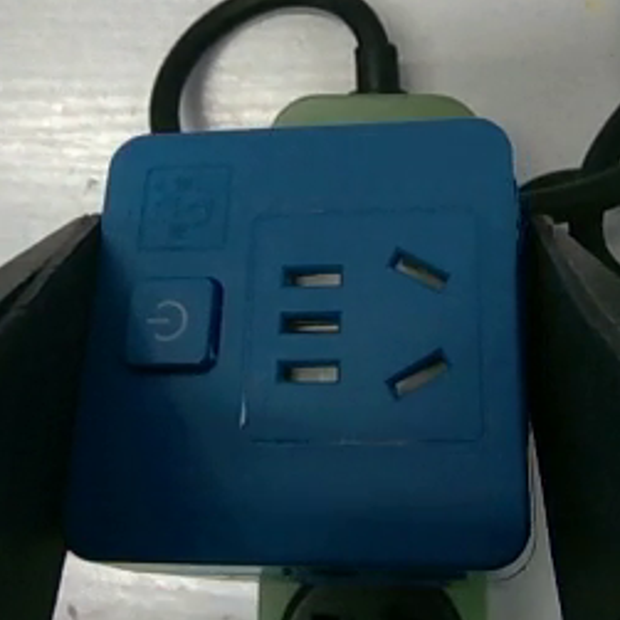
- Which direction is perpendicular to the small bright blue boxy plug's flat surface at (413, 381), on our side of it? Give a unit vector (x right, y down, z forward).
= [-0.18, -0.22, -0.96]
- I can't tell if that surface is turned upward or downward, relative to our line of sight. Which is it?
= Up
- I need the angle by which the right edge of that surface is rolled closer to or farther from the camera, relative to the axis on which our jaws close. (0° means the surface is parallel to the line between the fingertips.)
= 7° closer
